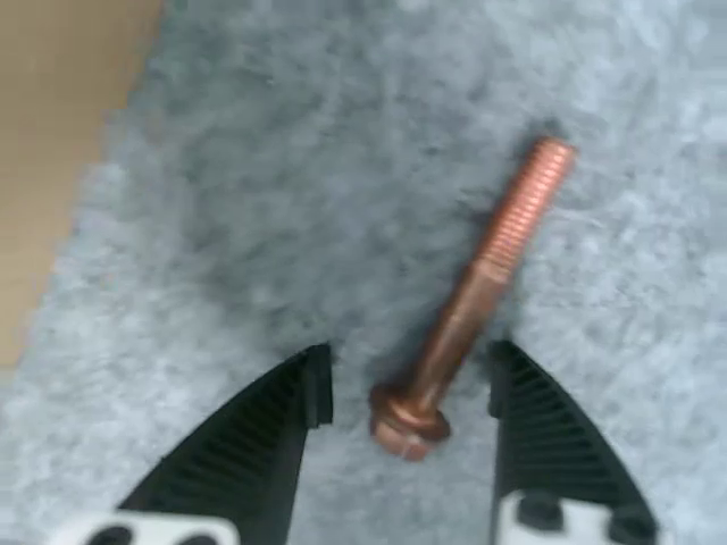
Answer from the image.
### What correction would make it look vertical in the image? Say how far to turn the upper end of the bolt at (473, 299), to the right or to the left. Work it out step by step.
Ends: upper (561, 141); lower (389, 451)
Result: Turn it 29° left.

